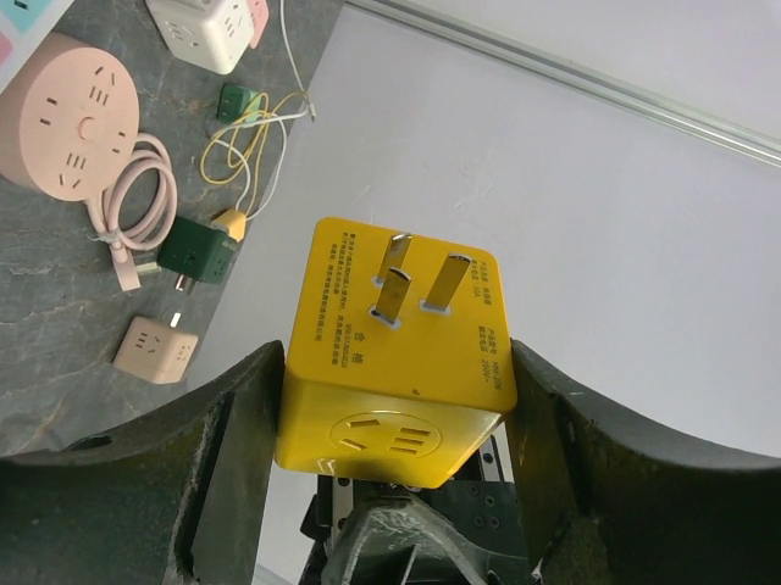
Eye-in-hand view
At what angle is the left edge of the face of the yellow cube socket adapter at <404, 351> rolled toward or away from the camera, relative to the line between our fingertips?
toward by 15 degrees
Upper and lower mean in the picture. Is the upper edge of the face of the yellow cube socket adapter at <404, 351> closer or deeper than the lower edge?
deeper
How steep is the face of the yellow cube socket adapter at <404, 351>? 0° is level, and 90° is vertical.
88 degrees
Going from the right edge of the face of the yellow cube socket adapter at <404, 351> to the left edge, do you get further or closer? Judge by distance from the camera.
closer
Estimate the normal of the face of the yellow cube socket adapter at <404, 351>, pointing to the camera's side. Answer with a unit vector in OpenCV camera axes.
x=0.24, y=-0.61, z=-0.75
